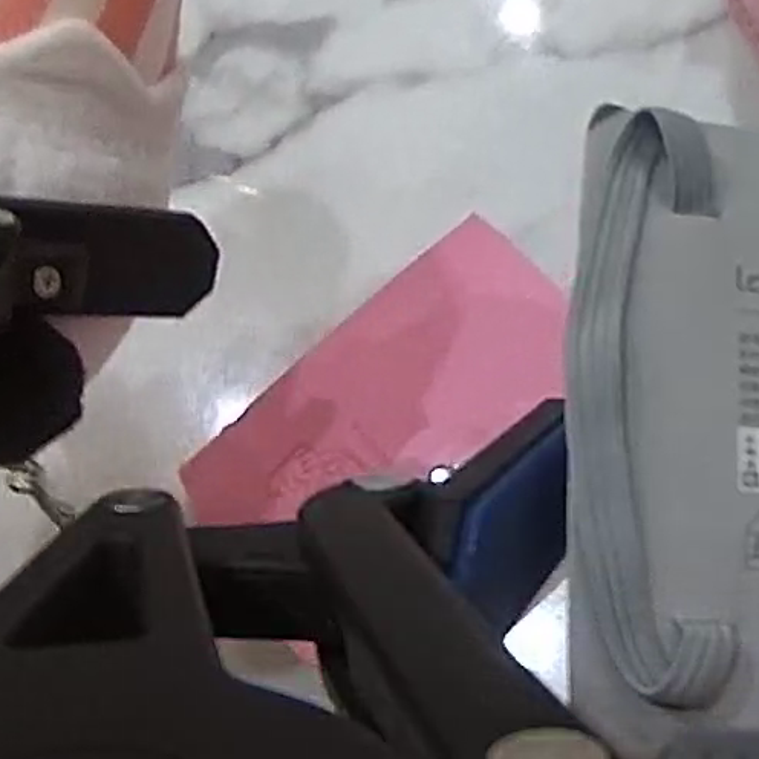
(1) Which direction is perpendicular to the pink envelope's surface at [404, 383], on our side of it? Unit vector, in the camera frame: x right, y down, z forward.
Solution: x=-0.39, y=-0.47, z=-0.79
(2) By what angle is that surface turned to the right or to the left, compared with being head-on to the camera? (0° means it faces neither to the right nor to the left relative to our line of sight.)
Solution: Left by 25°
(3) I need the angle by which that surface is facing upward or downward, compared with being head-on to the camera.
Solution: Up by 30°
